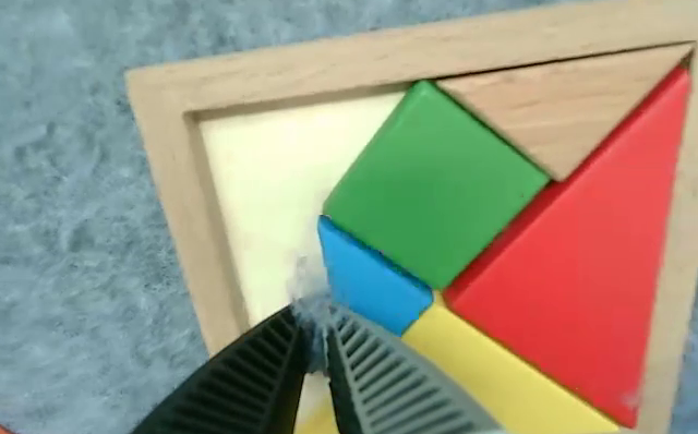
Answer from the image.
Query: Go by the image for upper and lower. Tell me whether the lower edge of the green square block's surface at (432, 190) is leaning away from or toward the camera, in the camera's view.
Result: away
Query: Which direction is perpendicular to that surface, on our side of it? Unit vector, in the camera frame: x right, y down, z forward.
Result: [-0.05, 0.38, -0.92]
